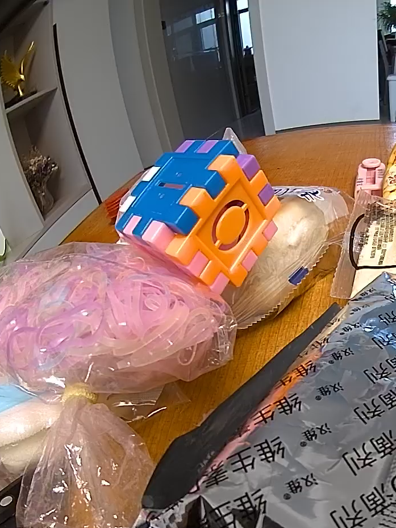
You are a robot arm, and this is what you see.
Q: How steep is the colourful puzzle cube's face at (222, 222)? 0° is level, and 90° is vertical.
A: 86°
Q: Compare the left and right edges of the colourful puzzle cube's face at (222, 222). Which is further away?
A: the right edge
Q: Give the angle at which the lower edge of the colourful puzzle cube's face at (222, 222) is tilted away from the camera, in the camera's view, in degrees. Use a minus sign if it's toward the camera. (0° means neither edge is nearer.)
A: 12
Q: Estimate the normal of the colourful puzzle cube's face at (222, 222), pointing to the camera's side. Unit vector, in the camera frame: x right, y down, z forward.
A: [0.63, 0.21, -0.75]
